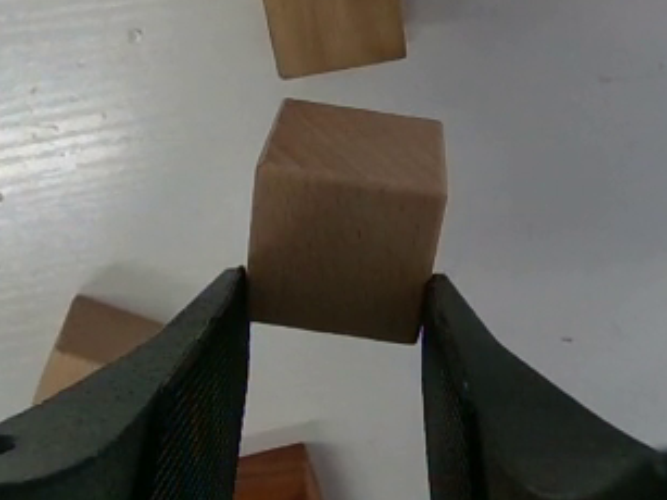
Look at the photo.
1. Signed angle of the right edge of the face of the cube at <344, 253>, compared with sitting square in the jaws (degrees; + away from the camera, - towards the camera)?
-3
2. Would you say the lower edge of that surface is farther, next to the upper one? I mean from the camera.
Yes.
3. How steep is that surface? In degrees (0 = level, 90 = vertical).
9°.
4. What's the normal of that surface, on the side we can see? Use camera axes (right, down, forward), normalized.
(-0.09, 0.49, -0.87)
